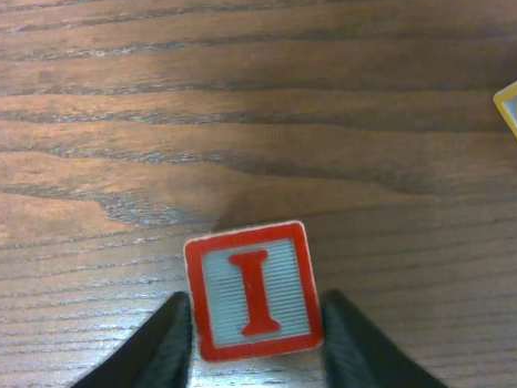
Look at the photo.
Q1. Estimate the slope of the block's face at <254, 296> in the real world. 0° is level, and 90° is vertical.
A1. 1 deg

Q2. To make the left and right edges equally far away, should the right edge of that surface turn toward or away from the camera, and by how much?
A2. turn it 3 deg away from the camera

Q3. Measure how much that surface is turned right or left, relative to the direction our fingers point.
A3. 4 deg left

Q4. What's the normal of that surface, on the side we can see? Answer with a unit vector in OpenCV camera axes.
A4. [-0.05, -0.09, -0.99]

